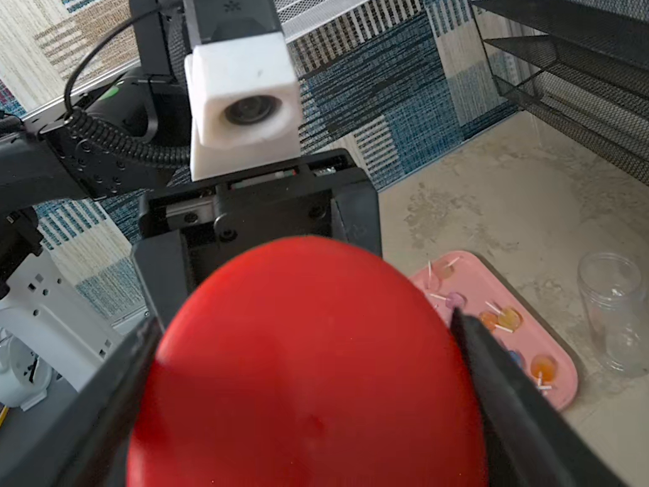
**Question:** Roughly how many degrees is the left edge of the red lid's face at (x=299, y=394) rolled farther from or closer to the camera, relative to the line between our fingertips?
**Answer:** farther by 1 deg

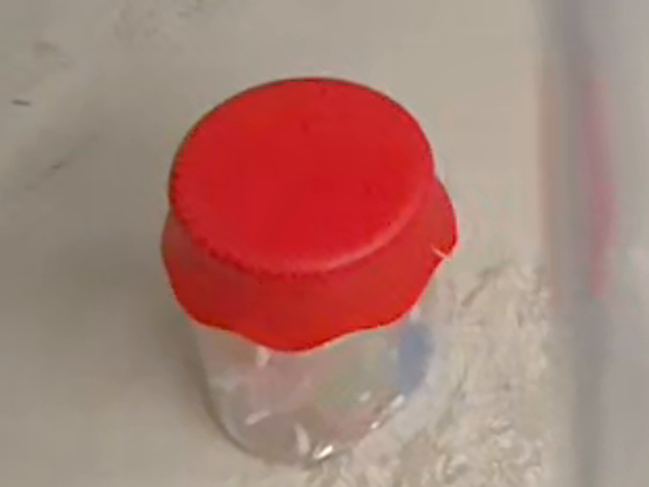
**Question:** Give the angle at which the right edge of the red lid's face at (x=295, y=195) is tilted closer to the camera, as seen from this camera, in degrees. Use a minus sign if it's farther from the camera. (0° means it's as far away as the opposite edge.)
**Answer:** 5

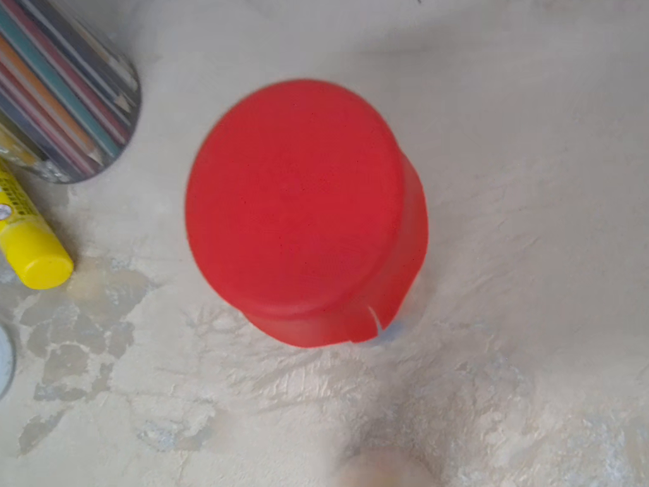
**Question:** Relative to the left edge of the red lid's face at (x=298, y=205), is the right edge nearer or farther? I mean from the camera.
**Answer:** nearer

